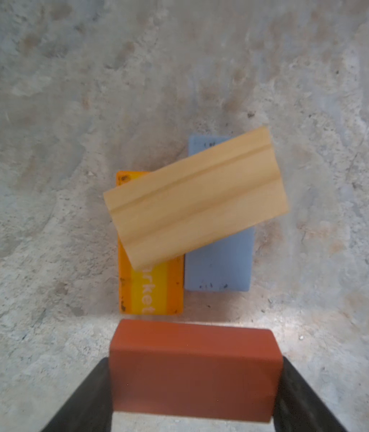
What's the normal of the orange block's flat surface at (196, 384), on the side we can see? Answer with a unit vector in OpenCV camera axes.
[-0.05, 0.22, -0.97]

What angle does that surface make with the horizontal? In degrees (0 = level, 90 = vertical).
6 deg

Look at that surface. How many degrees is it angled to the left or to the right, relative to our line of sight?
1 deg to the left

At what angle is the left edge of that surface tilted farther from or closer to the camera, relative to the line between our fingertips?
2 deg farther from the camera

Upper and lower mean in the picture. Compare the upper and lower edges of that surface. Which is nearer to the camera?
the upper edge

